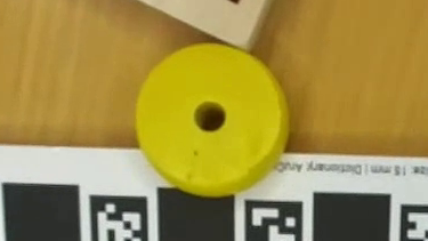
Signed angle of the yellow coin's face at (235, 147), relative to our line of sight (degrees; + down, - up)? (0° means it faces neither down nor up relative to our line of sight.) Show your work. Normal (right, down, forward): (-0.20, -0.25, -0.95)
Result: -13
